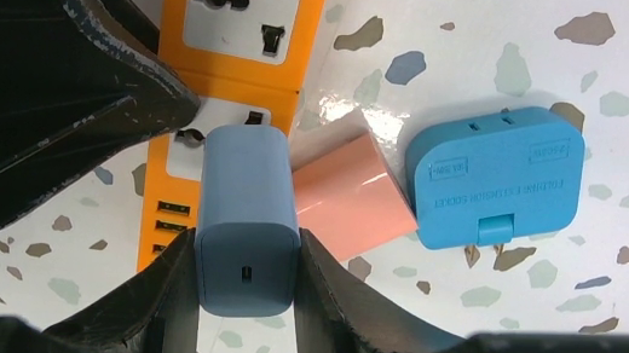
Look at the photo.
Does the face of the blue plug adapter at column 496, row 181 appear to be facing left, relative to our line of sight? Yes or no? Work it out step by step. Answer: Normal (right, down, forward): x=0.07, y=0.50, z=-0.86
Result: No.
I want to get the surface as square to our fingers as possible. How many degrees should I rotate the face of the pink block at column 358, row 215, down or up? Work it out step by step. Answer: Normal (right, down, forward): x=0.07, y=0.49, z=-0.87
Fingers: x=-0.08, y=-0.76, z=0.64
Result: Turn it 20° down.
